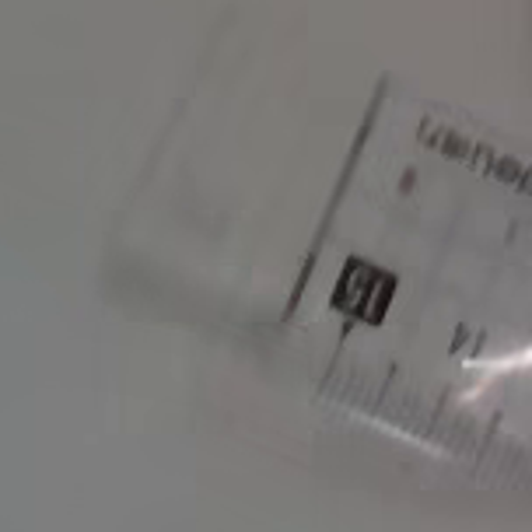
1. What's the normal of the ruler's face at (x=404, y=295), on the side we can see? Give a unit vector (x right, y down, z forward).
(0.35, -0.10, -0.93)
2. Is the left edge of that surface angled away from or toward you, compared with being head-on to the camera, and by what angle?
24° toward
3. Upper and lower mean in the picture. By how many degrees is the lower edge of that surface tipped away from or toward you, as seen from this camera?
5° toward
